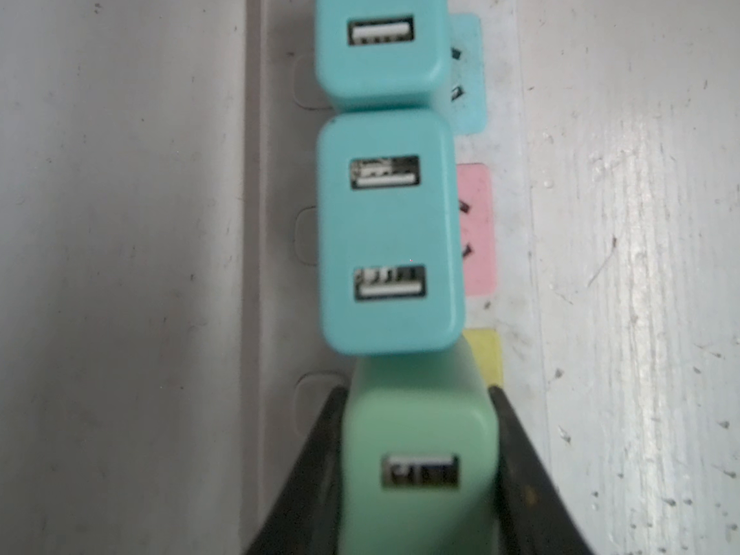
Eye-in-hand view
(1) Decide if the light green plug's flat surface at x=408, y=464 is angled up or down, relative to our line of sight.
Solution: Down.
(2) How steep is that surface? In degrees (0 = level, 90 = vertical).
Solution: 4 deg.
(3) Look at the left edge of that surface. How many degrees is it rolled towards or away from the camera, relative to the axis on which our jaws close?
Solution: Away from the camera by 2 deg.
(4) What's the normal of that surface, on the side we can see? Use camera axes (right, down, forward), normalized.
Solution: [-0.12, 0.19, -0.97]
